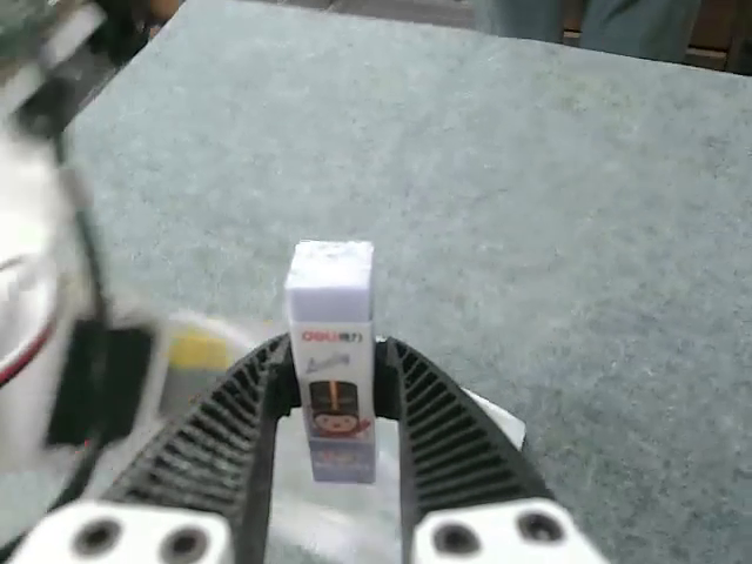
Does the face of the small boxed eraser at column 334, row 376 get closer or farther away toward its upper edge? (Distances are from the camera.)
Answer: closer
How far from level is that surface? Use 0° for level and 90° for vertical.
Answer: 66°
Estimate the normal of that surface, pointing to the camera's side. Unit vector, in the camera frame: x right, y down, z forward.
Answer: x=-0.02, y=0.57, z=-0.82
